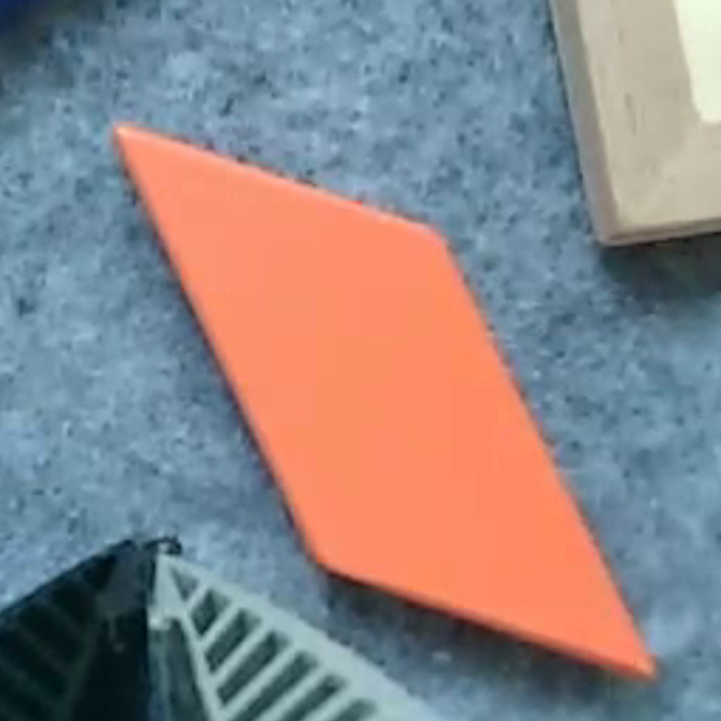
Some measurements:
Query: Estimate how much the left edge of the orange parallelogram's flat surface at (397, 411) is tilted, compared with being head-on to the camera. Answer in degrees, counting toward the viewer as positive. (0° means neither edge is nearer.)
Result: 6
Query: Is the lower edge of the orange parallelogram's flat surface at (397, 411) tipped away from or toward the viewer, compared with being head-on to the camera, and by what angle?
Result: toward by 2°
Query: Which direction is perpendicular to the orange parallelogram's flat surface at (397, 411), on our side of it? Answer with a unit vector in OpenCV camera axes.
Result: [0.07, -0.07, -0.99]
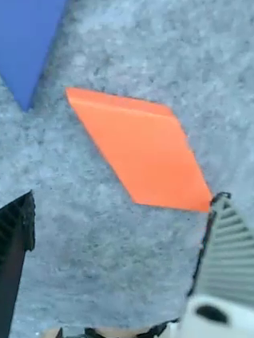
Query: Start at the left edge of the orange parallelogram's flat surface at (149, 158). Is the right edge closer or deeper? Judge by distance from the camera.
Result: deeper
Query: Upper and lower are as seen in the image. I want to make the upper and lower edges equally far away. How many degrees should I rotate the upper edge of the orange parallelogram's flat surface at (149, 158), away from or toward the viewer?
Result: turn it away from the viewer by 37°
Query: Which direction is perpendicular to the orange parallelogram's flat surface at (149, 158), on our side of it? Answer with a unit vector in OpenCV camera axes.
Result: [0.21, 0.60, -0.77]
